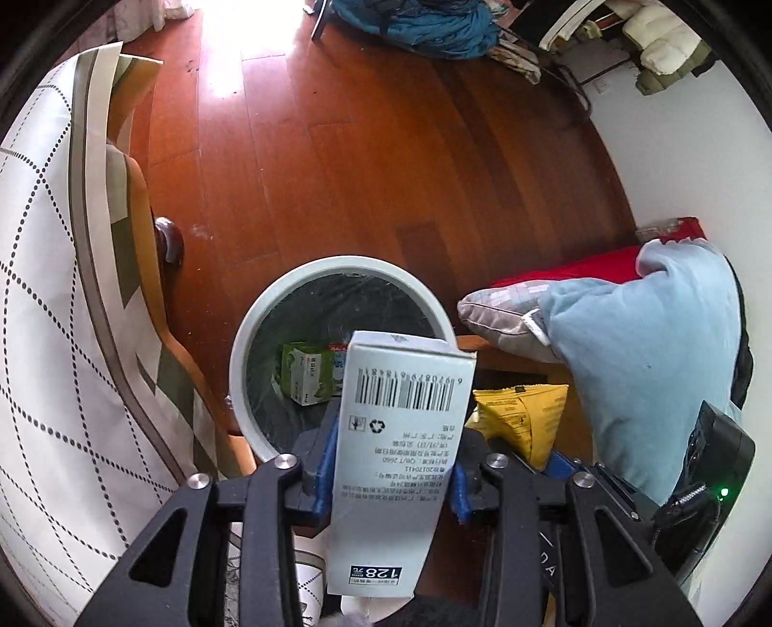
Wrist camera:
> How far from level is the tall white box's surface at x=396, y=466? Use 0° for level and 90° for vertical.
20 degrees
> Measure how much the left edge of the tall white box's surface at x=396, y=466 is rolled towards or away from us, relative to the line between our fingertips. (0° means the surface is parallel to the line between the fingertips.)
towards by 4 degrees
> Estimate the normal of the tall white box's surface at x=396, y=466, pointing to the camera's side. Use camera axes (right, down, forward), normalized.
(0.08, 0.04, -1.00)
